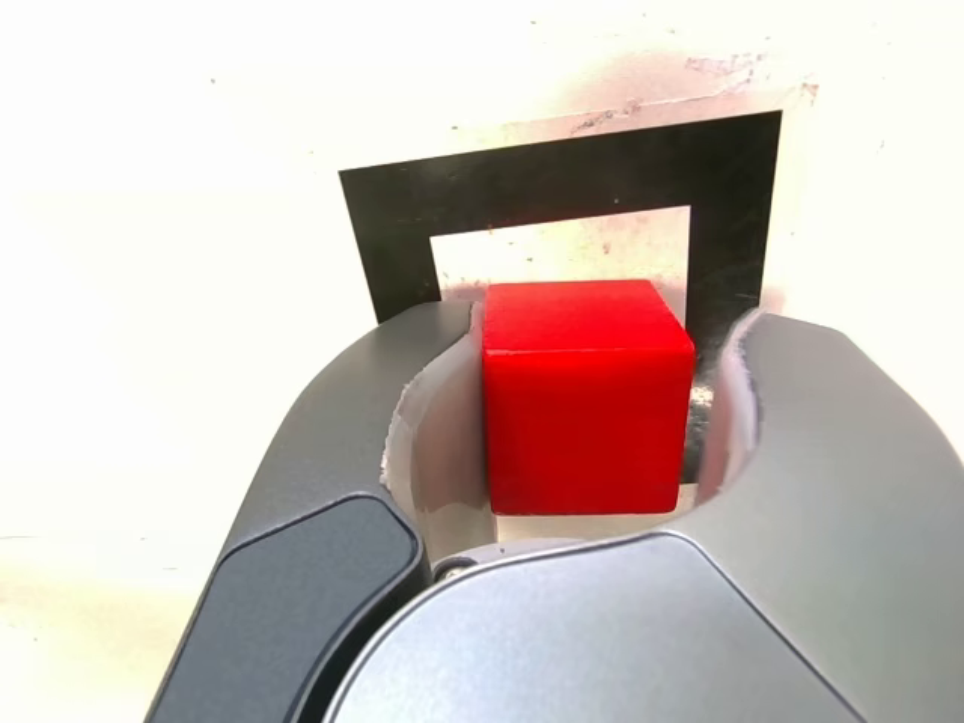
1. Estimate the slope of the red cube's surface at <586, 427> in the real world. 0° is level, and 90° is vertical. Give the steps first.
Normal (right, down, forward): [-0.04, 0.41, -0.91]
Up: [-0.03, 0.53, -0.85]
Result: 8 degrees
